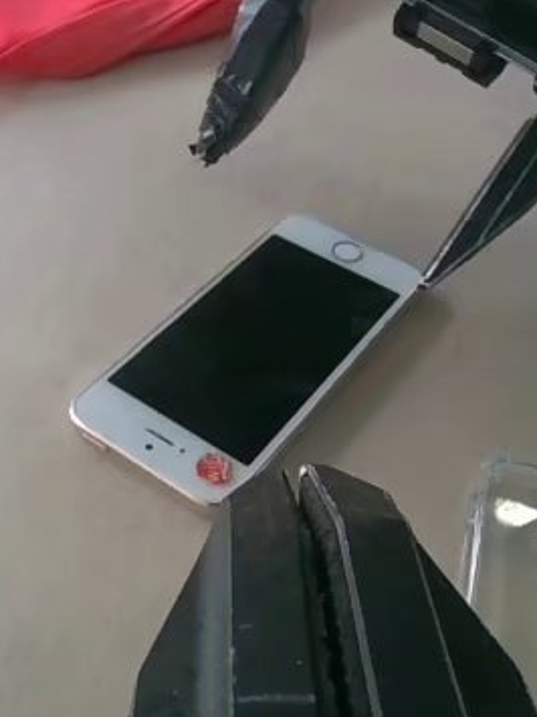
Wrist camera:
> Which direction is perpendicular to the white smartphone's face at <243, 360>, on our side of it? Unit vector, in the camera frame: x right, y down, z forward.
[0.09, -0.68, -0.73]
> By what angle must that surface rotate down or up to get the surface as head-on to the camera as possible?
turn it 43° down
